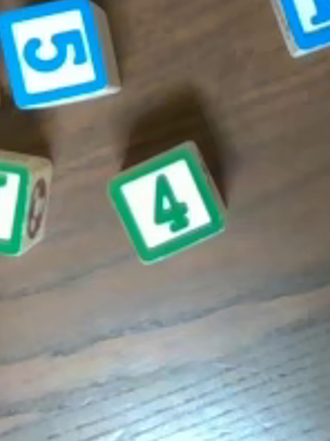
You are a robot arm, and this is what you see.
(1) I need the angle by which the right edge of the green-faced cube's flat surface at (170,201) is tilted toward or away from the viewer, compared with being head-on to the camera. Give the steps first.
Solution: Normal (right, down, forward): [-0.10, 0.15, -0.98]
Result: 5 degrees toward
